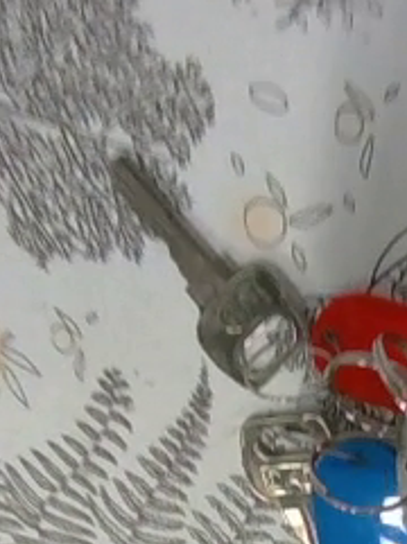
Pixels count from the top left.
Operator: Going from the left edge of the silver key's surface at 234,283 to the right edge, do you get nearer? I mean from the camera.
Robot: Yes
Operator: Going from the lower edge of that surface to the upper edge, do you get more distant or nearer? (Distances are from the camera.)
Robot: Nearer
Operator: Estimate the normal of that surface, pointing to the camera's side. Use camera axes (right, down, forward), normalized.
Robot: [-0.47, 0.13, -0.87]
